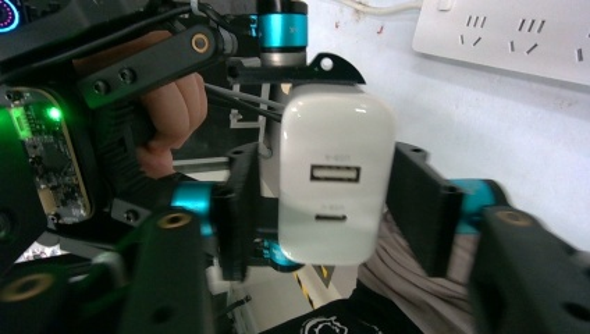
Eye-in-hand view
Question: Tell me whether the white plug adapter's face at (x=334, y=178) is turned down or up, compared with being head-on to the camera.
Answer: down

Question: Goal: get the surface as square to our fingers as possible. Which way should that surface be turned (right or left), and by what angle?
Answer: turn it 1 degree right

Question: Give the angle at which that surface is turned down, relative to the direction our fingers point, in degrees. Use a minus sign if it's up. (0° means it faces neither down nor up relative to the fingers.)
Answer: 0

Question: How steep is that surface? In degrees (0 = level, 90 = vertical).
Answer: 59 degrees

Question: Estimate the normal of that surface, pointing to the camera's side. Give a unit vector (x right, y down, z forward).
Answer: [-0.01, 0.30, -0.95]

